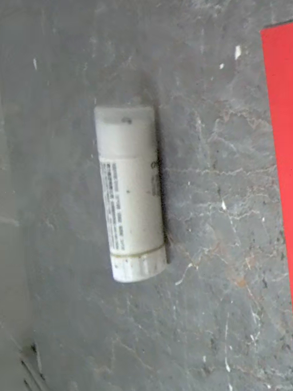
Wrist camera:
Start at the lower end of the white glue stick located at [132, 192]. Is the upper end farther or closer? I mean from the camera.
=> closer
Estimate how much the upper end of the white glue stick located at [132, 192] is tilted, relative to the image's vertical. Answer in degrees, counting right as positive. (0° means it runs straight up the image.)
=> -3
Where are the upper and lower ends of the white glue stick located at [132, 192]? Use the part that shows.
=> [128, 104] and [136, 281]
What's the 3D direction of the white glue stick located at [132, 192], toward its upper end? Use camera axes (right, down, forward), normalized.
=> (-0.06, -0.97, -0.25)
